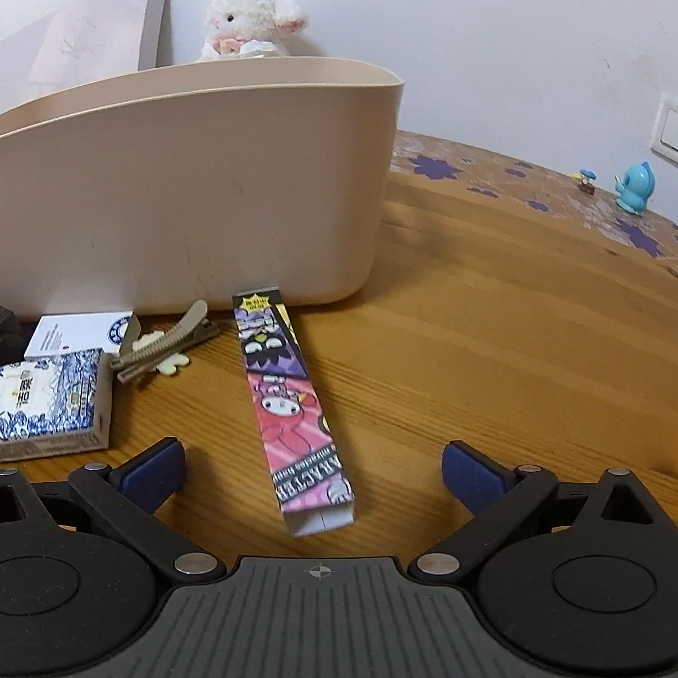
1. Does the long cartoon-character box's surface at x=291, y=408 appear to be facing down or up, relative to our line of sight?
Up
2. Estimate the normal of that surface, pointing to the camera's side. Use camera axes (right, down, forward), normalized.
[0.08, -0.73, -0.67]
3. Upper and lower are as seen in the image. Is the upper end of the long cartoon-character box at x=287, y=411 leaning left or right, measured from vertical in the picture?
Left
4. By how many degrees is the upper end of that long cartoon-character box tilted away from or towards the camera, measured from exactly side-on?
Away by 40°
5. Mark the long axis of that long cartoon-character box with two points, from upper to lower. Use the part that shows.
x=253, y=289 and x=325, y=531
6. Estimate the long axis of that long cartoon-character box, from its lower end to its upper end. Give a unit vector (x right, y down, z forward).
[-0.31, -0.66, 0.68]
